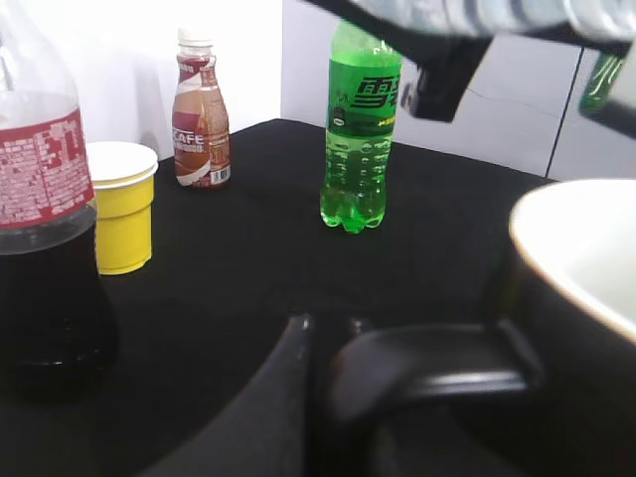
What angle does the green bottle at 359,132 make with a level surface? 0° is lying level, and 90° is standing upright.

84 degrees

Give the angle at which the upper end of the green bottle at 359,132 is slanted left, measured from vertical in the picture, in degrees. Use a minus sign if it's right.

-6

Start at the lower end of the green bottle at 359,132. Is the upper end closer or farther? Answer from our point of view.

closer

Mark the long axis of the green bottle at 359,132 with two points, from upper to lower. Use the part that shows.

370,23 and 350,232

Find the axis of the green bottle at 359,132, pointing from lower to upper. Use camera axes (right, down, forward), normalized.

[0.04, -0.81, -0.58]

